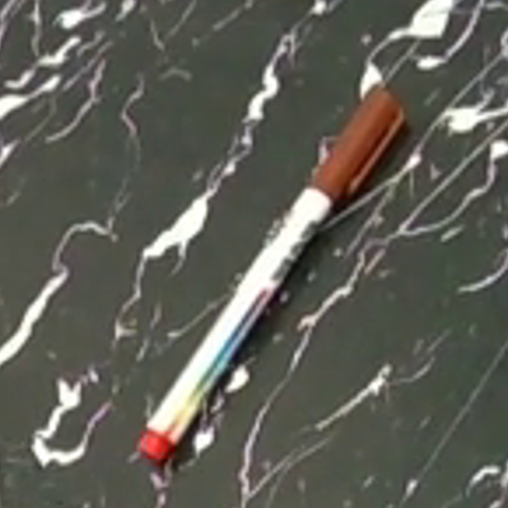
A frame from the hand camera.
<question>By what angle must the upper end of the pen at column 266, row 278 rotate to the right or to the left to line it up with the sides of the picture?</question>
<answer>Turn it 35° to the left</answer>
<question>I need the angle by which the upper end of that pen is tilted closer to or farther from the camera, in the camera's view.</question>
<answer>16° farther from the camera</answer>
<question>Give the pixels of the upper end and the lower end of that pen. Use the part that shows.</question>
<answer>column 392, row 95 and column 143, row 455</answer>
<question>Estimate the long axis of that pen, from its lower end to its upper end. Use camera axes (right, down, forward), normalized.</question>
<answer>(0.54, -0.79, 0.28)</answer>
